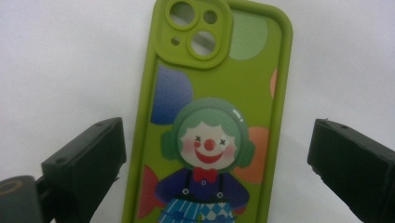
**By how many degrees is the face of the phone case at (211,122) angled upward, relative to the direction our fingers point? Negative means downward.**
18

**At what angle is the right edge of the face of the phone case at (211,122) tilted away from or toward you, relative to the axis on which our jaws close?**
5° away

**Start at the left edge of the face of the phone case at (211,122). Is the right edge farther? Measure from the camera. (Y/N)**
Y

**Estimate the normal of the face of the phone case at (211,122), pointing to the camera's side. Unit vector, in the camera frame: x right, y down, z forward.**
(0.10, 0.00, -0.99)

